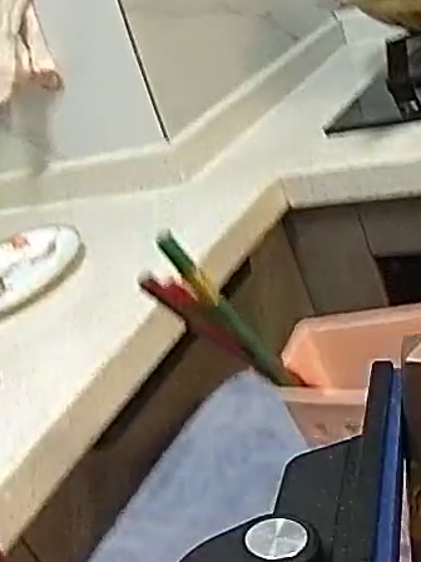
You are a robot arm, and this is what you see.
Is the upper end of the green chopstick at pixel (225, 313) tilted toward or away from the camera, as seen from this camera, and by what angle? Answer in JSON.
{"direction": "toward", "degrees": 26}
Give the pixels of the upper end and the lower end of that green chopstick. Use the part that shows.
(159, 234) and (293, 390)
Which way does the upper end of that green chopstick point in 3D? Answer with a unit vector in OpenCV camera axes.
(-0.59, -0.70, -0.39)
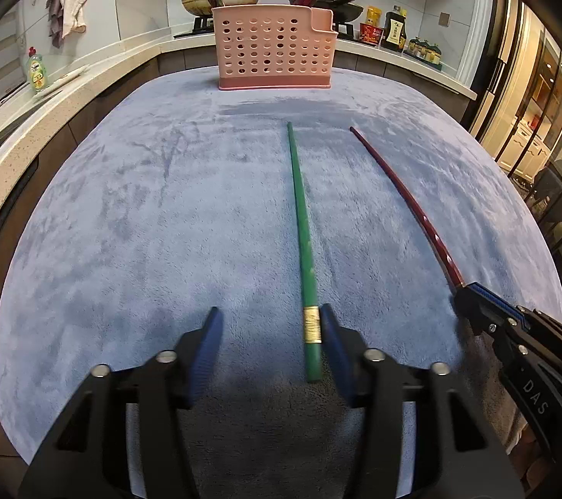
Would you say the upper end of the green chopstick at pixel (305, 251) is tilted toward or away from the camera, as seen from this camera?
away
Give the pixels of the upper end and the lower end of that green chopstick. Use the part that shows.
(289, 122) and (313, 382)
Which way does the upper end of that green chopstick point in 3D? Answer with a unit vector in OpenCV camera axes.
(-0.02, -0.84, 0.55)
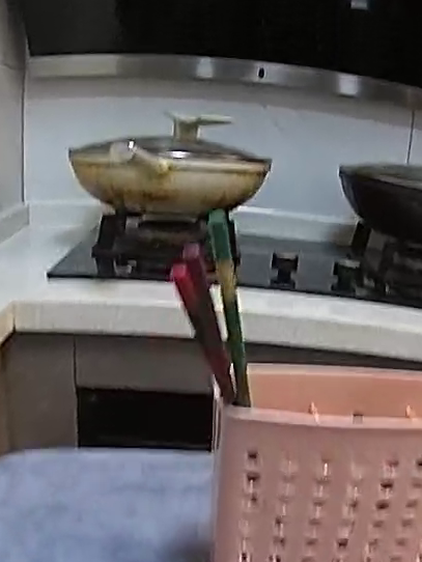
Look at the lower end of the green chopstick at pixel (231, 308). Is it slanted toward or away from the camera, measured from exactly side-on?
away
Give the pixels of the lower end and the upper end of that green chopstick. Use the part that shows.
(244, 406) and (216, 210)
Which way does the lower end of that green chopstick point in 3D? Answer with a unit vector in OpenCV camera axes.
(0.14, 0.90, 0.41)
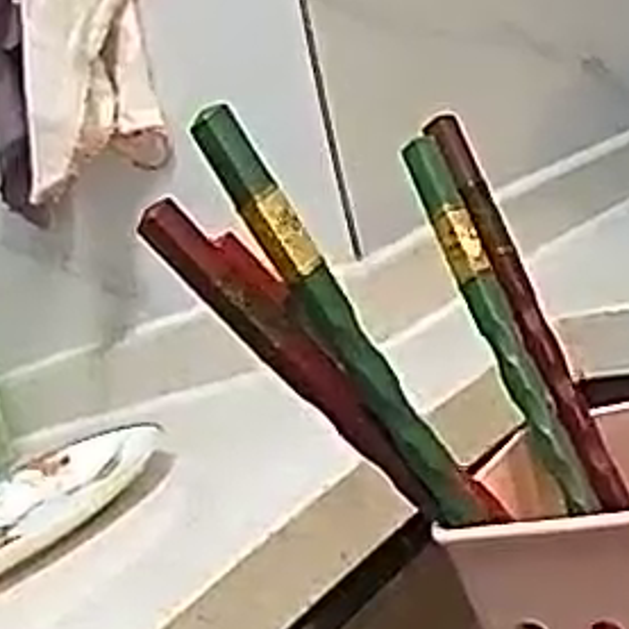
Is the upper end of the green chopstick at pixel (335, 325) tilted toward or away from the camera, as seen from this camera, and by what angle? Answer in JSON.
{"direction": "toward", "degrees": 11}
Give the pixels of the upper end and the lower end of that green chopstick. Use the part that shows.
(203, 110) and (478, 537)
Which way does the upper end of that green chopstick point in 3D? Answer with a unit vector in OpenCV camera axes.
(-0.57, -0.81, -0.17)
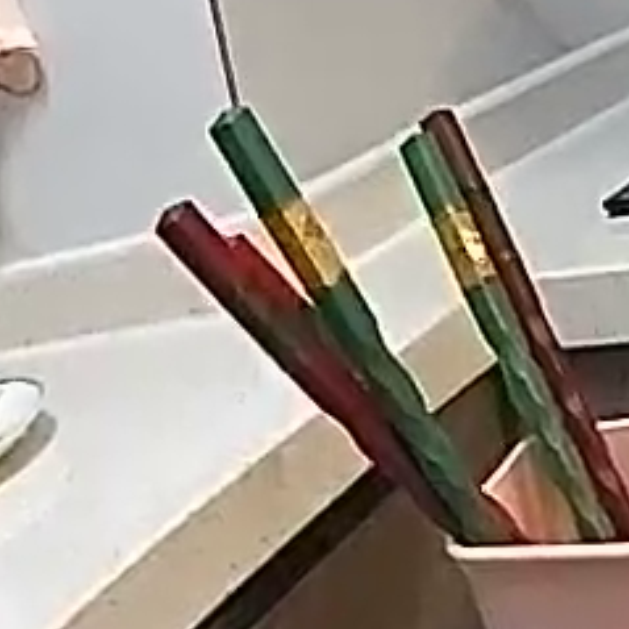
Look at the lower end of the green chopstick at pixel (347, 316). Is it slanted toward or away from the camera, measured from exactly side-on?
away
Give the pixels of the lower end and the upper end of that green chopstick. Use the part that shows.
(476, 519) and (224, 112)
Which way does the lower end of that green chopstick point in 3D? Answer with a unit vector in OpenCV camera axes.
(0.53, 0.82, 0.22)
